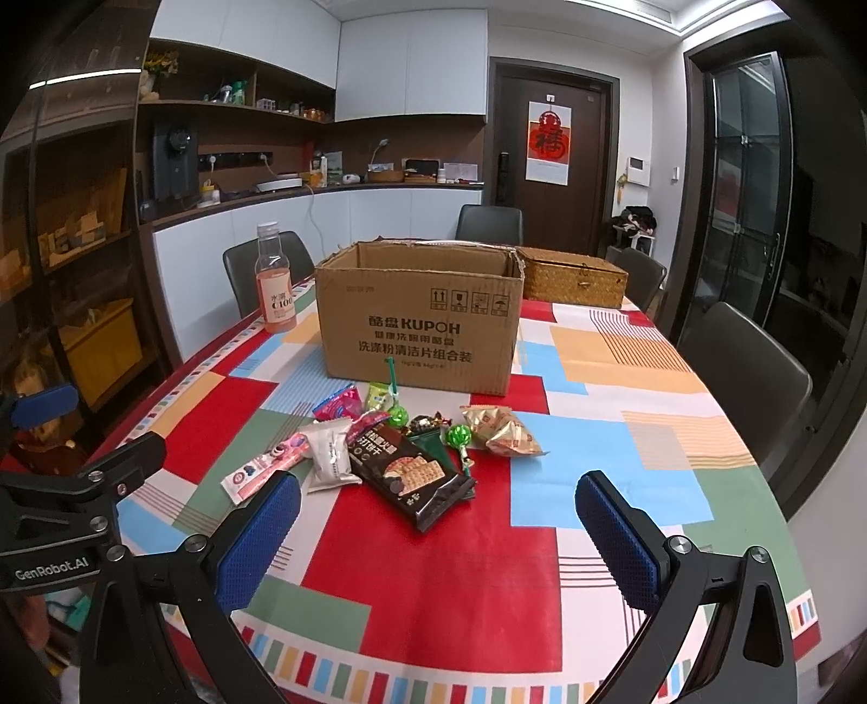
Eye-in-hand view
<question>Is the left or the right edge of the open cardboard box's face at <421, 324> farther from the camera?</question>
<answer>Left.</answer>
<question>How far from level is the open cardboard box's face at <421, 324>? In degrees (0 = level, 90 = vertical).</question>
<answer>88 deg.</answer>
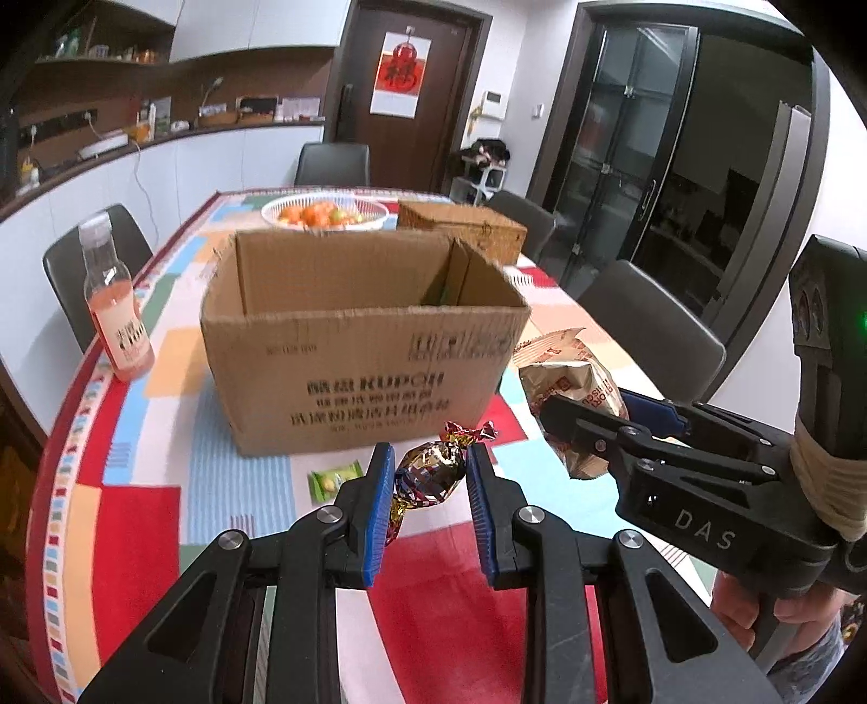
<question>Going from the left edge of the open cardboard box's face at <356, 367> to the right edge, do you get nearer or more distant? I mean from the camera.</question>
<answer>More distant.</answer>
